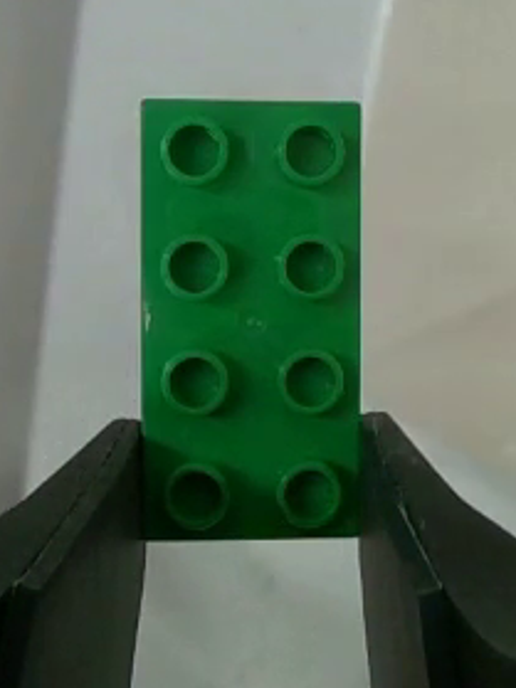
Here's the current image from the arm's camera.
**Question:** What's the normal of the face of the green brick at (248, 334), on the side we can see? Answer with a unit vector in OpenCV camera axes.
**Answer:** x=0.01, y=0.06, z=-1.00

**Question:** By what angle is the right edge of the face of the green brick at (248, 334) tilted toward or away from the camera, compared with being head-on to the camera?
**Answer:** 0 degrees

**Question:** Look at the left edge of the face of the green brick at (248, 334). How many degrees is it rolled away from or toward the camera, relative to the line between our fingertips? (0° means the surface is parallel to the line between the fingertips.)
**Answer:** toward by 3 degrees

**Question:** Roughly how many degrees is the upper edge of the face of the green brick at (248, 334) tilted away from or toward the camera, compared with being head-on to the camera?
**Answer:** toward by 3 degrees

